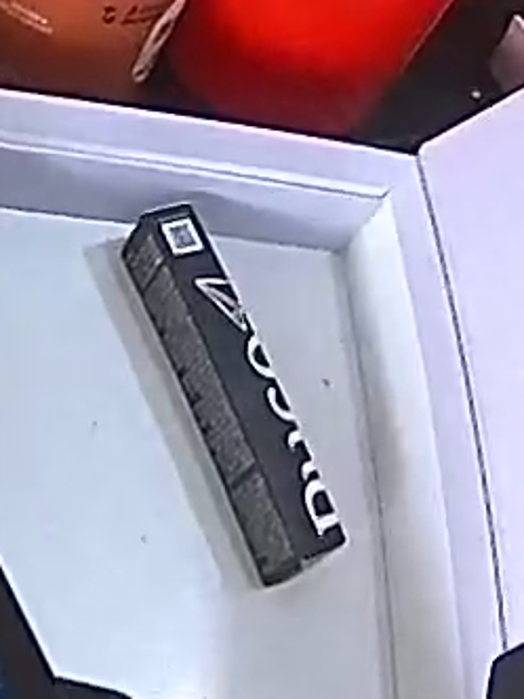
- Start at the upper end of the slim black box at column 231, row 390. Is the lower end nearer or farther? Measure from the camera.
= nearer
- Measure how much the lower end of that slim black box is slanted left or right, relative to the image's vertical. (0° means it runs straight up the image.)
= 24 degrees right
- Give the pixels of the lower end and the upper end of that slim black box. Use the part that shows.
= column 309, row 571 and column 146, row 212
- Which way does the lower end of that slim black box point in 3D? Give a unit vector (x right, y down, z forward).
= x=0.43, y=0.87, z=-0.25
